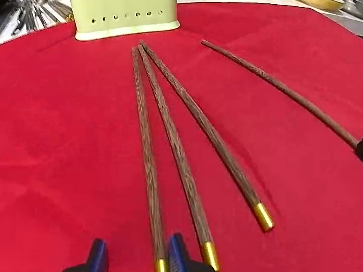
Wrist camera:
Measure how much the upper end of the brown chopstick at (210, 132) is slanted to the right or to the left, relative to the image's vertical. 34 degrees to the left
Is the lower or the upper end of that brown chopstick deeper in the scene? the upper end
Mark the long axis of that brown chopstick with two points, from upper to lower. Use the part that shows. (141, 41) and (270, 230)
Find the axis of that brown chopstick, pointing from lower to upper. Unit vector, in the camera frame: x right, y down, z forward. [-0.37, -0.65, 0.66]
